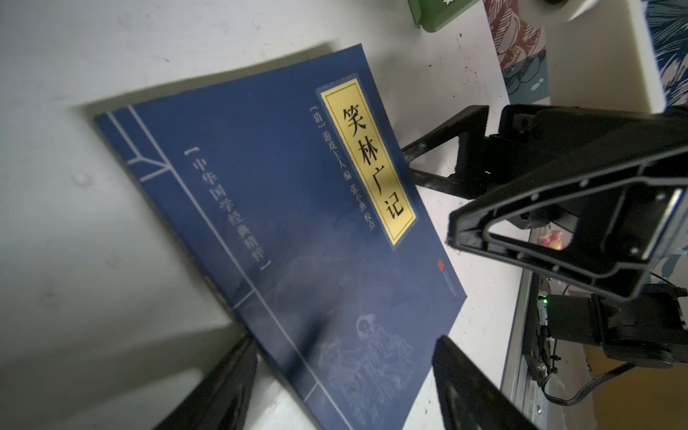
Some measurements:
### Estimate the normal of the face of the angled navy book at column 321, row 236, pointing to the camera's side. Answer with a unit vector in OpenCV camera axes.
[0.65, -0.10, -0.75]

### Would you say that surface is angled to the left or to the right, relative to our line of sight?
to the right

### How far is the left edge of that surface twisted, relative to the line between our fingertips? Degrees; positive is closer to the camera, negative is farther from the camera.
40

